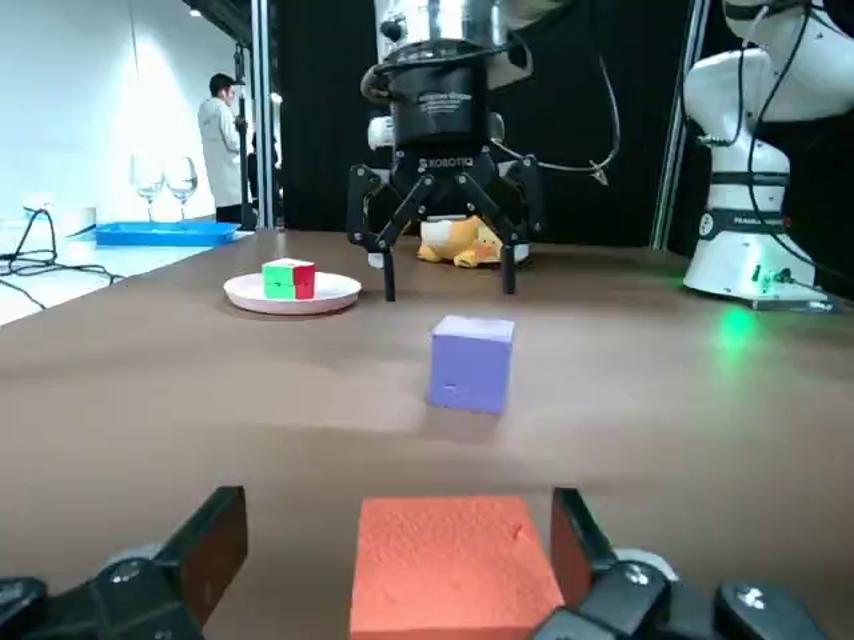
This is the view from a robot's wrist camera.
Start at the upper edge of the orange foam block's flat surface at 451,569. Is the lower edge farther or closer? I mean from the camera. closer
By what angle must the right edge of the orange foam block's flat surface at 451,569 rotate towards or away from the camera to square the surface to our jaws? turn it towards the camera by 3 degrees
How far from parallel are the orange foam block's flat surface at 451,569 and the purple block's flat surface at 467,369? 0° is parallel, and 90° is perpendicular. 88 degrees
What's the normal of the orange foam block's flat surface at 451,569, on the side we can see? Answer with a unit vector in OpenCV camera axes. x=0.04, y=-0.96, z=-0.27
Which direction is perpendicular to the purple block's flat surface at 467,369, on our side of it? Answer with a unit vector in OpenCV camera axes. x=-0.19, y=0.29, z=-0.94
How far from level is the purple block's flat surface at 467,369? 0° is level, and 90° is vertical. 88 degrees
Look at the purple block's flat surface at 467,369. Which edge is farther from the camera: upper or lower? lower
